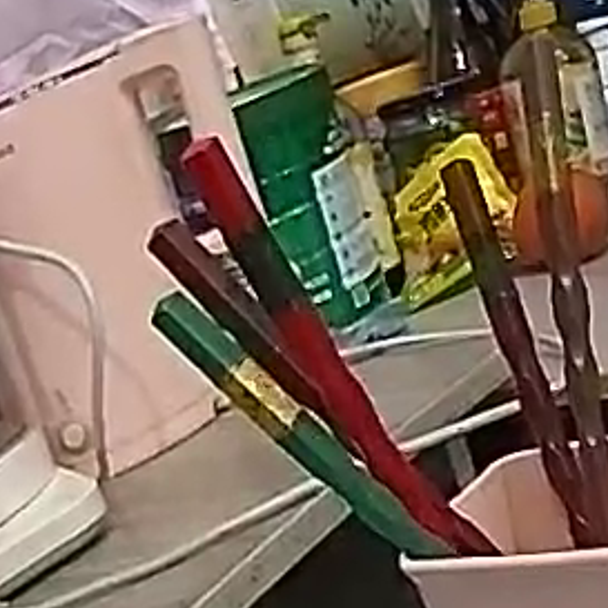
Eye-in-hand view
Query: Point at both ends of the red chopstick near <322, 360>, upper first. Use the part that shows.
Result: <188, 143> and <465, 575>
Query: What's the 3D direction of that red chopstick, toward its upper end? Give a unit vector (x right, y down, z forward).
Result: (-0.53, -0.80, -0.29)
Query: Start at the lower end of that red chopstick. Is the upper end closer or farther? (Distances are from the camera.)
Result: closer
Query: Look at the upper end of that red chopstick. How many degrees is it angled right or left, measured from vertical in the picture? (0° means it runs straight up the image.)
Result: left by 33 degrees
